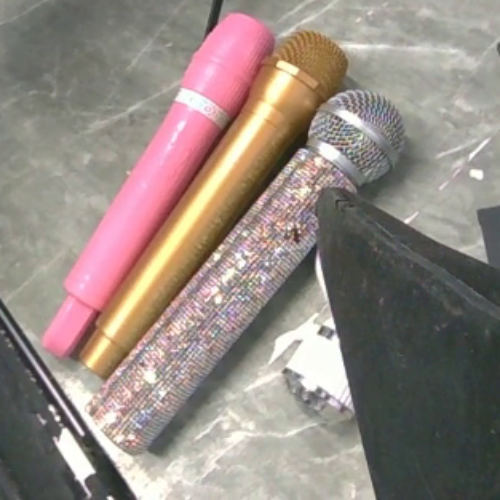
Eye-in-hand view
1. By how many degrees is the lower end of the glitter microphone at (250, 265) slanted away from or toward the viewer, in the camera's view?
toward by 1°
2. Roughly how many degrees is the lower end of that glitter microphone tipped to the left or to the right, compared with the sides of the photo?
left by 38°
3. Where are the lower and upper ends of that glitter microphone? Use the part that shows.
(112, 441) and (381, 96)
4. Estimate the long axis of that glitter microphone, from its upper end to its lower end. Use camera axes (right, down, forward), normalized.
x=-0.62, y=0.79, z=-0.03
